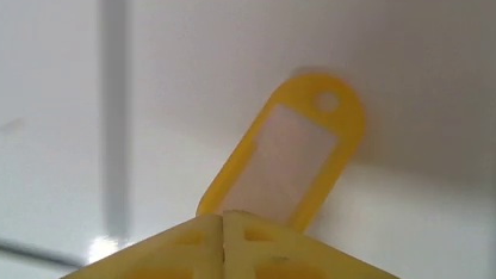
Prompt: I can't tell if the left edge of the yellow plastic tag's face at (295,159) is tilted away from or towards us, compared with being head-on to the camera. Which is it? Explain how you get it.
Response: Normal (right, down, forward): [-0.26, 0.21, -0.94]
Result: Away

